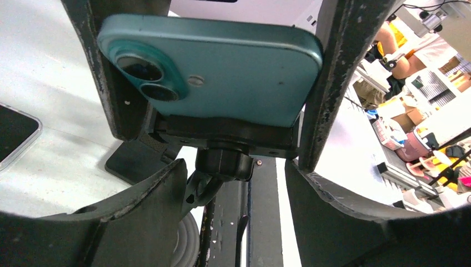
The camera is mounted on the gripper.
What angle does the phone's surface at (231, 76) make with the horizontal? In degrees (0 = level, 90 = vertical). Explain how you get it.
Normal (right, down, forward): [-0.12, 0.93, -0.36]
Up: [0.51, -0.56, -0.65]
Result: 70°
